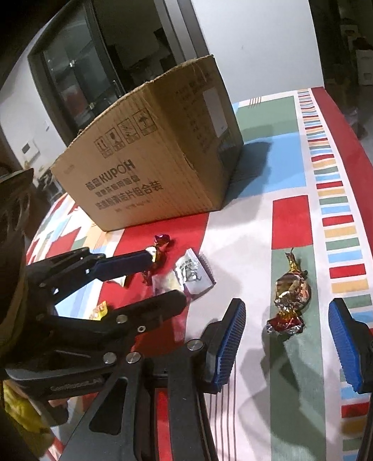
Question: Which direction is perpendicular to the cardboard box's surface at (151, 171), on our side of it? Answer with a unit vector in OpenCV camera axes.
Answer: [-0.28, 0.80, -0.53]

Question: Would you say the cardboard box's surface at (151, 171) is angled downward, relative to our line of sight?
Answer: Yes.

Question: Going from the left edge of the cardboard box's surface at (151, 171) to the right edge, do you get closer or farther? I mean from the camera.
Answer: Closer.

